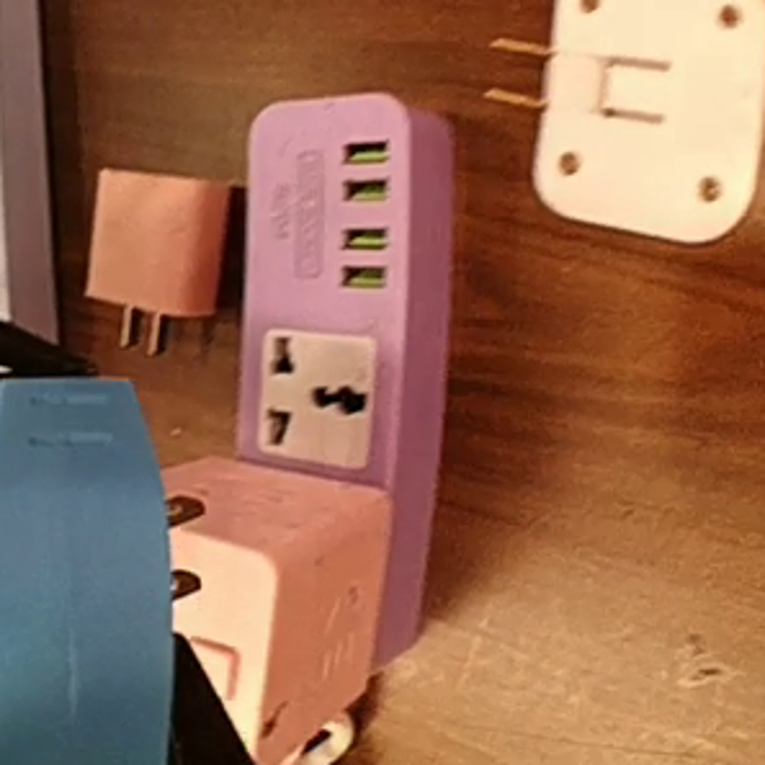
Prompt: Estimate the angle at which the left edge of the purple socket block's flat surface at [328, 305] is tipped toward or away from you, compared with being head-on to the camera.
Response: Away by 29 deg

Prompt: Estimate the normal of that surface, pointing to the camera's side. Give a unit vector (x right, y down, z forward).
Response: [-0.43, 0.09, -0.90]

